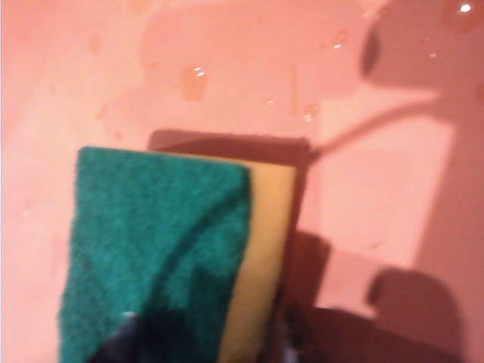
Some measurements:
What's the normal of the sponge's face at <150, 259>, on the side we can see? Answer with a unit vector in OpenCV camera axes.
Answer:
[-0.54, -0.05, -0.84]
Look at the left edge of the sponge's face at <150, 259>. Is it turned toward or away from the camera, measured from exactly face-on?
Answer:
away from the camera
